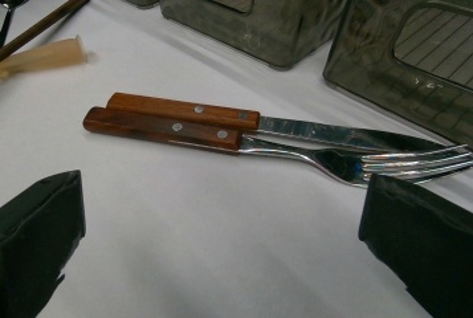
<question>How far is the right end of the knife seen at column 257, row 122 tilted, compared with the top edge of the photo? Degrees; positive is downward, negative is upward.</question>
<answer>9</answer>
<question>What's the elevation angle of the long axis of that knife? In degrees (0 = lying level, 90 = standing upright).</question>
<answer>3 degrees</answer>
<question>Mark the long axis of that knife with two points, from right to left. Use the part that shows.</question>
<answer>column 442, row 151 and column 107, row 99</answer>
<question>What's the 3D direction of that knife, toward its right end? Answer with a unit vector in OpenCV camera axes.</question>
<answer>(0.98, 0.18, -0.02)</answer>
